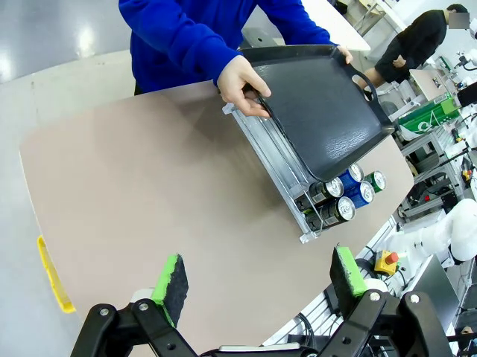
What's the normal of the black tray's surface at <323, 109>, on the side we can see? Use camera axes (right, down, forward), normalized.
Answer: [0.39, -0.36, -0.85]
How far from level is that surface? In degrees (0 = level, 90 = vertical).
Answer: 3 deg
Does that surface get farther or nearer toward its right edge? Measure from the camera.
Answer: Farther
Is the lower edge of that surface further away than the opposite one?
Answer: No
